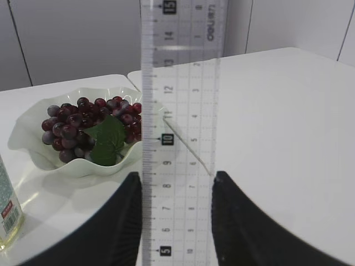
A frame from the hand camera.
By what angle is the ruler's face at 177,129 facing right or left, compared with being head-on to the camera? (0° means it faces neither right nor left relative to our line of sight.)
1 degree right.
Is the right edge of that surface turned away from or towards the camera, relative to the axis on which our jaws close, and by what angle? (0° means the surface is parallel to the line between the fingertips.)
0 degrees.
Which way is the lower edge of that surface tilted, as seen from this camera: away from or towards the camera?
Away.
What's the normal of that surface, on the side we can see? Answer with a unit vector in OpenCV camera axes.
[0.02, 0.23, -0.97]
